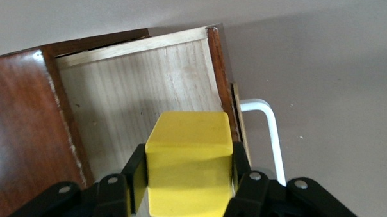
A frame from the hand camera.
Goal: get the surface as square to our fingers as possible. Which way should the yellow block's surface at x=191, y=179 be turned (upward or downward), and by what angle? Turn it up by 2°.
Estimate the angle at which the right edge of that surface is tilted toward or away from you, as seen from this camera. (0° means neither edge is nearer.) Toward by 6°.
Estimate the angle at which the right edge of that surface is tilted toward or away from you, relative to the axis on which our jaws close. Toward by 3°.
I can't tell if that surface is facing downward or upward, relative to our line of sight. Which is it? Down.
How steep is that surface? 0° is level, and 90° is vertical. 9°.
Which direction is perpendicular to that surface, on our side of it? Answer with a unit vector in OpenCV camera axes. [-0.09, 0.33, -0.94]
